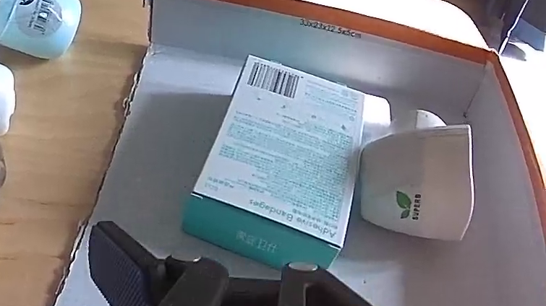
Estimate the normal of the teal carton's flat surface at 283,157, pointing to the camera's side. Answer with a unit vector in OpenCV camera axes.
(0.24, -0.65, -0.72)

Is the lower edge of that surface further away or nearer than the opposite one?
nearer

